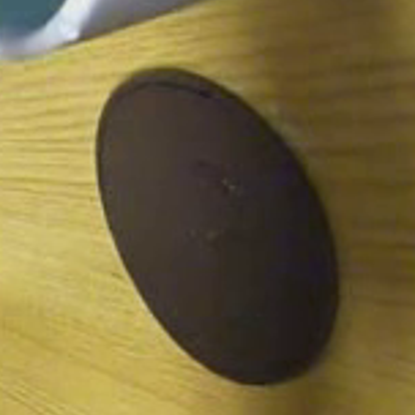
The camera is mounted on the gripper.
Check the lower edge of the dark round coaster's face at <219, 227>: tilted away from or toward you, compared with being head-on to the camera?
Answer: away
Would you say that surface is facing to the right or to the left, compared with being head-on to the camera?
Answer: left
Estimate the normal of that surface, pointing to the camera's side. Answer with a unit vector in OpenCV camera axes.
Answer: (-0.69, 0.37, -0.62)
